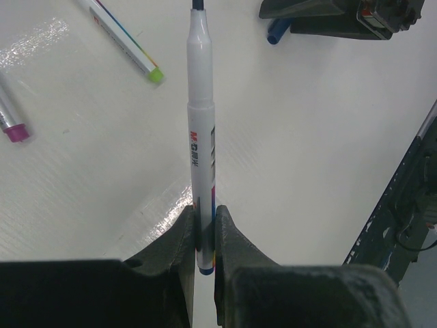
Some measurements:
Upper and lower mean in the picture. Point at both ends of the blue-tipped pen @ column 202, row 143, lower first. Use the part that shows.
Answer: column 207, row 275 and column 197, row 0
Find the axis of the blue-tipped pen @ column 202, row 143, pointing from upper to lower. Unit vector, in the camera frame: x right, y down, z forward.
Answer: (0.00, 0.86, 0.52)
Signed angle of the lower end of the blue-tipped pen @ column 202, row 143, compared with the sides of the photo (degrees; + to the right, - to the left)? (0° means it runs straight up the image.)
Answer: 2
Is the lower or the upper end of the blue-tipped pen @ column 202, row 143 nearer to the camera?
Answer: upper
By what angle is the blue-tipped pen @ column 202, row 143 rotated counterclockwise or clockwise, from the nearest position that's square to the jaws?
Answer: 0 degrees
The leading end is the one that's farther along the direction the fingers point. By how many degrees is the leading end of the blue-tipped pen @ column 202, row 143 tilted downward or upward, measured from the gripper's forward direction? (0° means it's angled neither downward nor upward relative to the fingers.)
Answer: 74 degrees up
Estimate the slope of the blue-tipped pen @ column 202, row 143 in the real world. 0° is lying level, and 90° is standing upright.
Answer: 26 degrees
